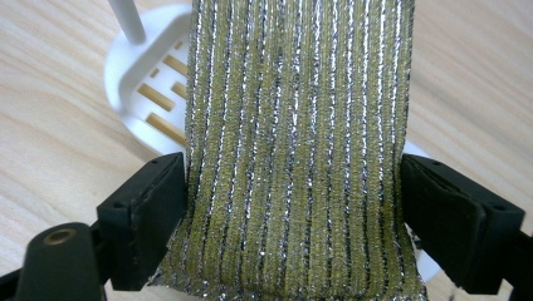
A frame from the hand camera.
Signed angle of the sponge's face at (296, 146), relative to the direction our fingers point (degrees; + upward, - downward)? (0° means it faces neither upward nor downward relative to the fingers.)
24
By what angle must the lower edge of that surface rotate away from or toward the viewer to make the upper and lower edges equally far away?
Turn it away from the viewer by 7°
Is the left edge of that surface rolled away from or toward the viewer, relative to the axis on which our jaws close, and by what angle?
Away from the viewer by 1°
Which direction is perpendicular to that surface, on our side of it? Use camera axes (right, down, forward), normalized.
x=-0.01, y=-0.10, z=-1.00
